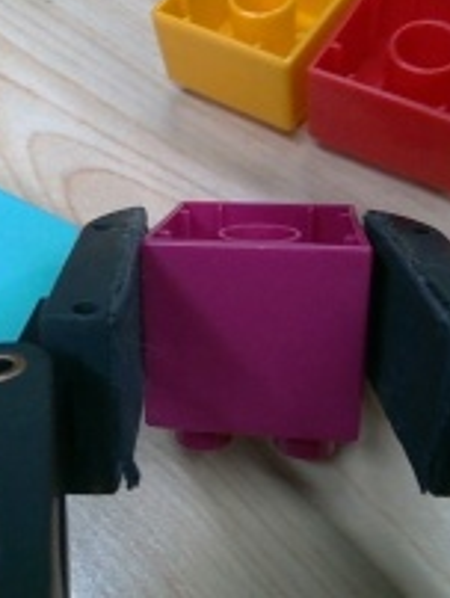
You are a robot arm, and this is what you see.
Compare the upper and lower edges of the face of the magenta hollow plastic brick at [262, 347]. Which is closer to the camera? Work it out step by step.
Normal (right, down, forward): x=-0.06, y=0.31, z=-0.95
Result: The upper edge.
